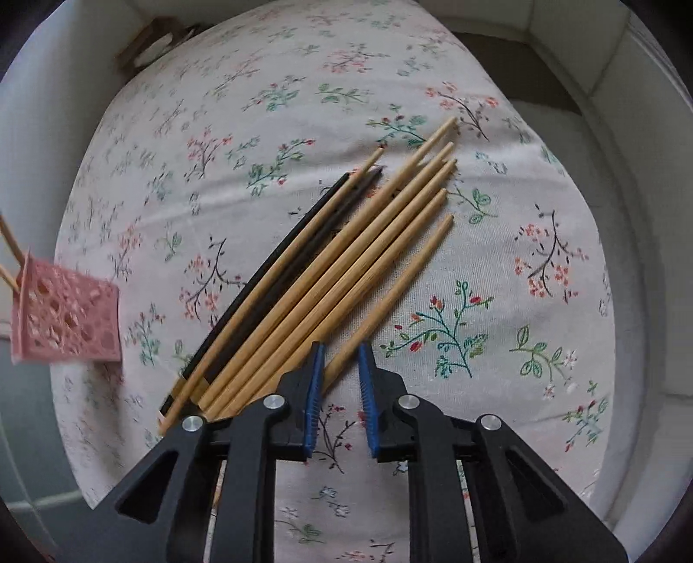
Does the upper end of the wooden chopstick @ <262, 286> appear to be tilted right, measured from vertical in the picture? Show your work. Ends: upper <383, 150>; lower <160, 432>
Result: yep
